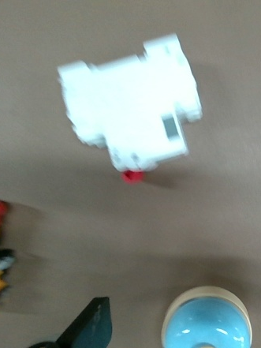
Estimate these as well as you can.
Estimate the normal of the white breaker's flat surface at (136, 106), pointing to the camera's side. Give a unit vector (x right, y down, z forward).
x=-0.24, y=0.03, z=-0.97

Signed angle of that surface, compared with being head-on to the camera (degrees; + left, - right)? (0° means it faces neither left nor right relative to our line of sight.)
13

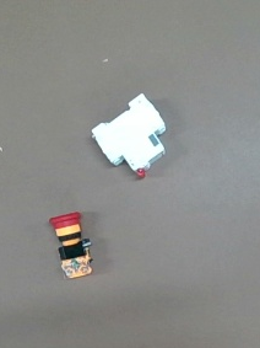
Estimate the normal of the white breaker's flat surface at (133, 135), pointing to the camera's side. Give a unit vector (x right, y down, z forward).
x=-0.12, y=-0.08, z=-0.99

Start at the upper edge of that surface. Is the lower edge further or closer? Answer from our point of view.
Closer.

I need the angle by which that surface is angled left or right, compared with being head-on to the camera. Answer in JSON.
{"direction": "left", "degrees": 6}

